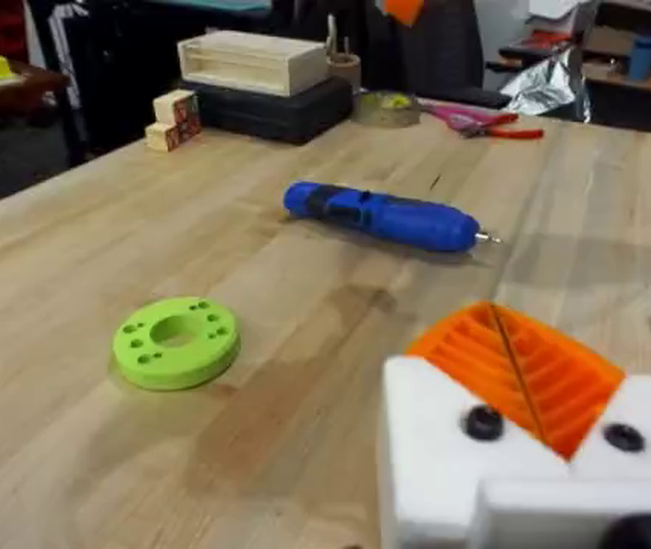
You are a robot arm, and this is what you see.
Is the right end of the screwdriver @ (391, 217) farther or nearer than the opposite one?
Nearer
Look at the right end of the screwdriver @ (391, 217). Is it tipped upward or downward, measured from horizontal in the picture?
Down
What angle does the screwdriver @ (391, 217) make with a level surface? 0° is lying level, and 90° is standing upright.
1 degree
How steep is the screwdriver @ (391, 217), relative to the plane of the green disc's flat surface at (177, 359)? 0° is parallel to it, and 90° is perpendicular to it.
2 degrees
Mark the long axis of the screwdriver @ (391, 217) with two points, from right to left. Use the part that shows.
(499, 242) and (285, 193)
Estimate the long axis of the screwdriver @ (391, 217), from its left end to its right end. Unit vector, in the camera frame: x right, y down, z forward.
(0.87, 0.25, -0.42)
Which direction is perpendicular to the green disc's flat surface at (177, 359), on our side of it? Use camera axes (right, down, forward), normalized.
(0.00, -0.82, -0.57)
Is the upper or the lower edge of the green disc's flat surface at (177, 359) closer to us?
Lower
